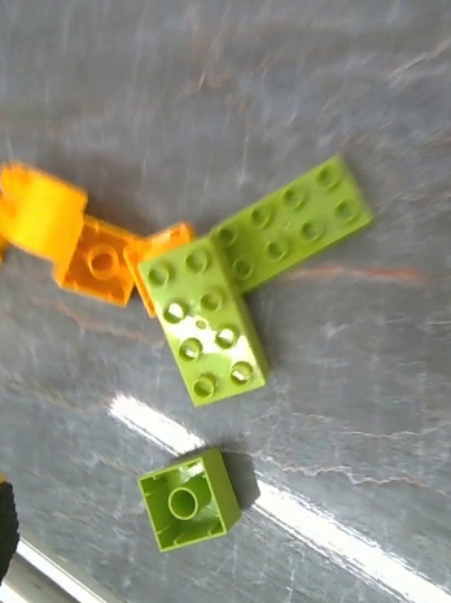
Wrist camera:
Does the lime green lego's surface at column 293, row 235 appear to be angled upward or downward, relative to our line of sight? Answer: upward
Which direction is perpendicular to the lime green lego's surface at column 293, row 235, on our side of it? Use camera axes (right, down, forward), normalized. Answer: (-0.31, -0.08, -0.95)
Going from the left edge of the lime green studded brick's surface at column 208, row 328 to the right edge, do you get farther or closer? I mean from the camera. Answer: closer
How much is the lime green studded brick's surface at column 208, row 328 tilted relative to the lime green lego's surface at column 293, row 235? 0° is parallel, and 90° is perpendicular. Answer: 16°
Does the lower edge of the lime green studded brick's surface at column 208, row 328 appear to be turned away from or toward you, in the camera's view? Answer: away from me
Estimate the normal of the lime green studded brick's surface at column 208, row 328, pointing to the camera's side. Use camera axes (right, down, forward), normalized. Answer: (-0.18, 0.17, -0.97)
